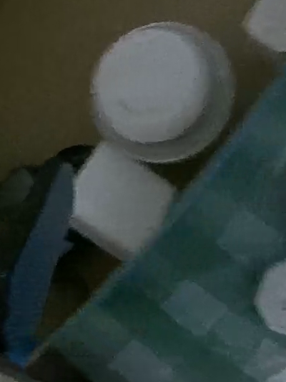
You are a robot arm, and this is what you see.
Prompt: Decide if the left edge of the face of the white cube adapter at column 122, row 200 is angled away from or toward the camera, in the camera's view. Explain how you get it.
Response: Normal (right, down, forward): x=0.34, y=-0.25, z=-0.91
Result: toward the camera

